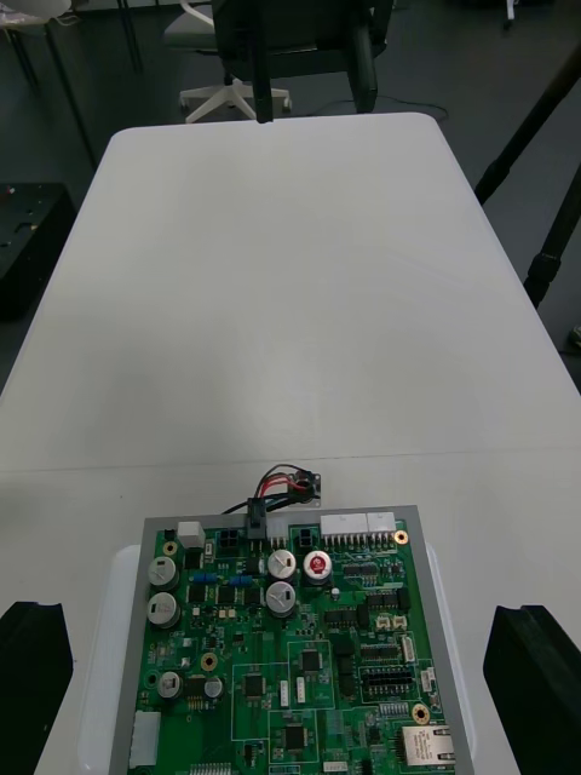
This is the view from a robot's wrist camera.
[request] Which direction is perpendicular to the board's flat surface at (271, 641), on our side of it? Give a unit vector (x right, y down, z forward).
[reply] x=-0.03, y=-0.59, z=-0.81
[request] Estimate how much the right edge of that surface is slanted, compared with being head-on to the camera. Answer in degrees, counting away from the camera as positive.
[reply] -4
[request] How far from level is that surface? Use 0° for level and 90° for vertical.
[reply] 3°
